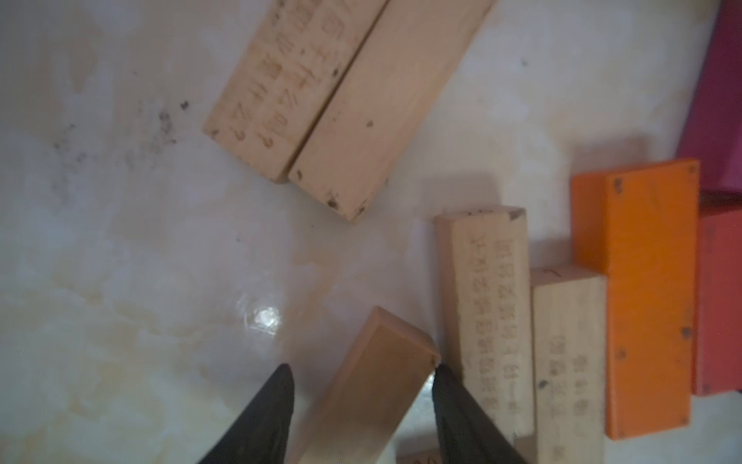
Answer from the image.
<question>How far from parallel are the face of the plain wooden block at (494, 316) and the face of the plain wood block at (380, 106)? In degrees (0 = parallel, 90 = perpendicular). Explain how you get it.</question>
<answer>Normal (right, down, forward): x=0.03, y=0.17, z=-0.99
Other normal: x=0.04, y=0.14, z=-0.99
Result: 1 degree.</answer>
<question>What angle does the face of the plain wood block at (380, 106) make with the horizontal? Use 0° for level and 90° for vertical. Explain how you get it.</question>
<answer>Normal (right, down, forward): x=0.04, y=0.14, z=-0.99
Up: x=0.06, y=0.16, z=-0.99
Result: 1 degree.</answer>
